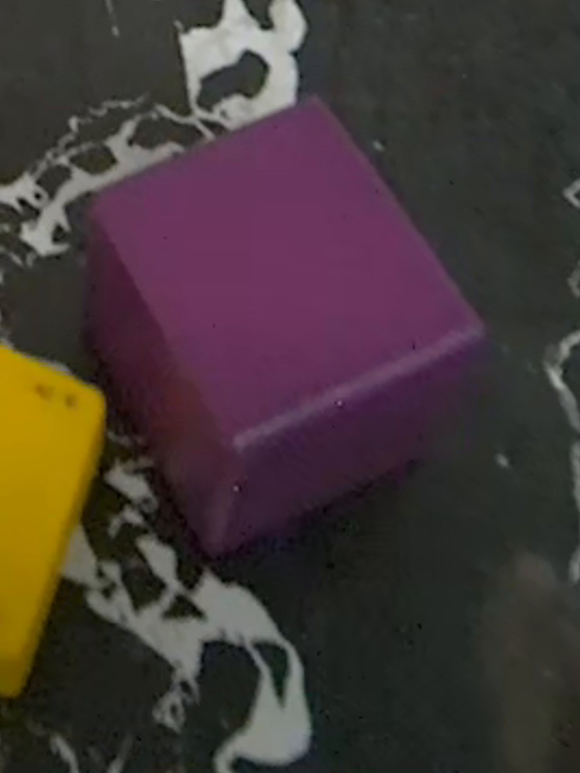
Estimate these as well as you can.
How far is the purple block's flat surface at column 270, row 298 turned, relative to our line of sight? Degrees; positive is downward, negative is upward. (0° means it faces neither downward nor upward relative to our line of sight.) -26
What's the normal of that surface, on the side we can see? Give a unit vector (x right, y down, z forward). (0.10, -0.39, -0.92)
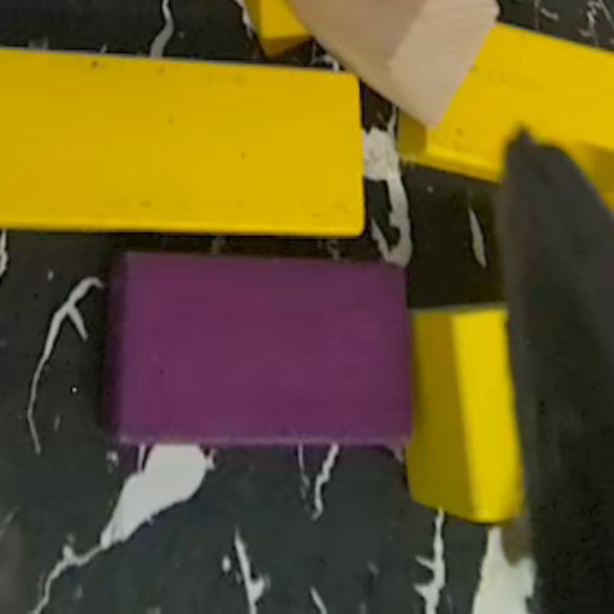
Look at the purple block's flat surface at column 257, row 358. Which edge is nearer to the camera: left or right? left
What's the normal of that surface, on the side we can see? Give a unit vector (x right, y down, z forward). (0.34, 0.00, -0.94)
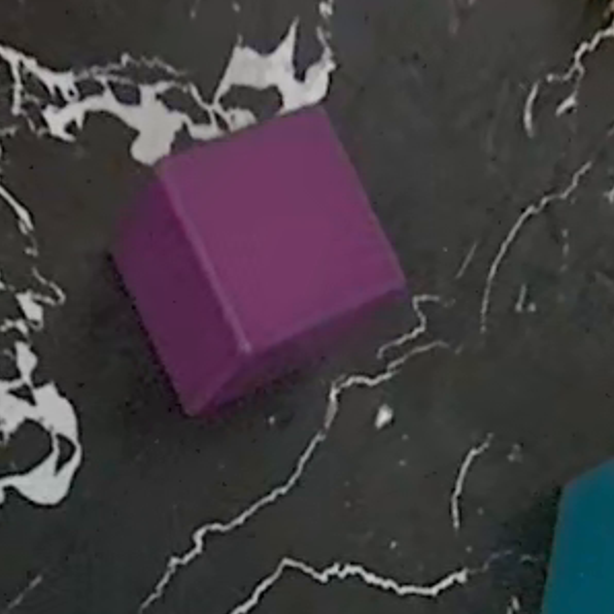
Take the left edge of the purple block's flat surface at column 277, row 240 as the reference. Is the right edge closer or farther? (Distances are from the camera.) farther
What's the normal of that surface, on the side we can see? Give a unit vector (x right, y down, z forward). (0.35, -0.35, -0.87)
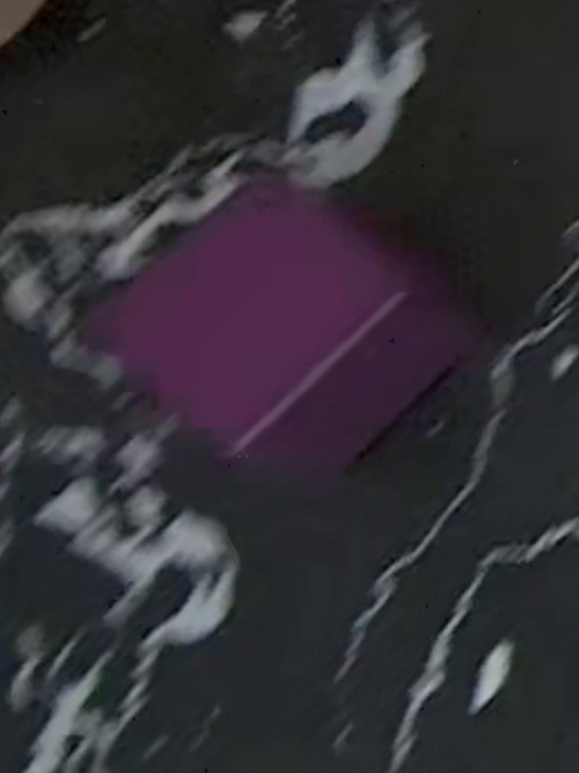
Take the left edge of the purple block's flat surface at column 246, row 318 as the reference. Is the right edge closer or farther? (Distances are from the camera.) closer
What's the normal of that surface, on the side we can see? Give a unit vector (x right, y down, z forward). (-0.44, -0.15, -0.88)
